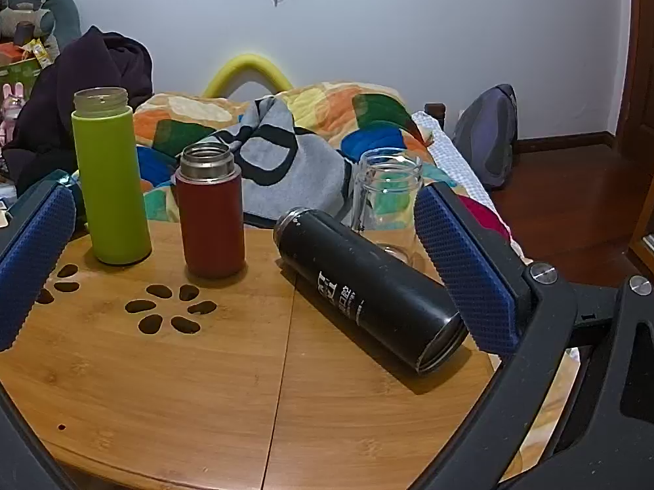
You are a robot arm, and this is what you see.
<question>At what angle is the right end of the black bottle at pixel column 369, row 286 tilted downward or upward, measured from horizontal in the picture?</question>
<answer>38° down</answer>
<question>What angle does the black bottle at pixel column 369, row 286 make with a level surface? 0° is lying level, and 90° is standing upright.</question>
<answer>1°</answer>
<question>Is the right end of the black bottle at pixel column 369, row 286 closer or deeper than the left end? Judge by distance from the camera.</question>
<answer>closer</answer>
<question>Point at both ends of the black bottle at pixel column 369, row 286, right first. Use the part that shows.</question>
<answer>column 456, row 351 and column 284, row 216</answer>
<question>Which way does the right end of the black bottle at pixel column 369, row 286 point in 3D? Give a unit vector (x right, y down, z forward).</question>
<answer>(0.58, 0.49, -0.65)</answer>
